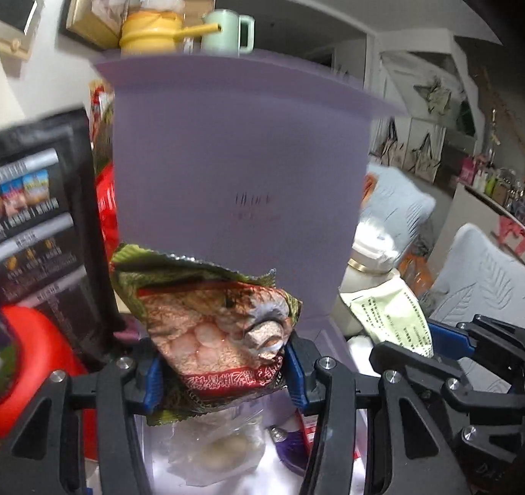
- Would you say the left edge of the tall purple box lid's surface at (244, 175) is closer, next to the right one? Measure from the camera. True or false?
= True.
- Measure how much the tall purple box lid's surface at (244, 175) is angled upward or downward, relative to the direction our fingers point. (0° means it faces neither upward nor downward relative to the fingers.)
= Down by 12 degrees.
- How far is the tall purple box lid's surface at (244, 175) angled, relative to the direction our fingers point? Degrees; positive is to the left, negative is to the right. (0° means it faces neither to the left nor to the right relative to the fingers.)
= -8
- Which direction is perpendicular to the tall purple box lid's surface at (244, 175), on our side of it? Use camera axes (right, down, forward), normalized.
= (0.29, 0.42, -0.86)
